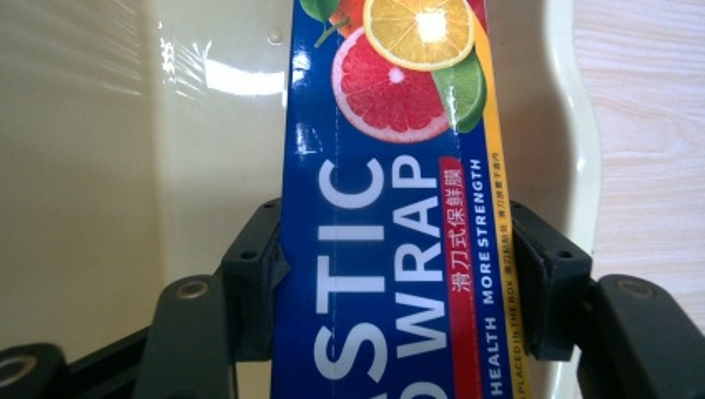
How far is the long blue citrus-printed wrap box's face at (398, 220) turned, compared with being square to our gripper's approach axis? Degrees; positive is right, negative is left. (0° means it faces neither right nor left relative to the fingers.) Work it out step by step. Normal (right, down, forward): x=0.01, y=-0.20, z=-0.98
Fingers: x=0.00, y=-0.30, z=0.95
Result: 1
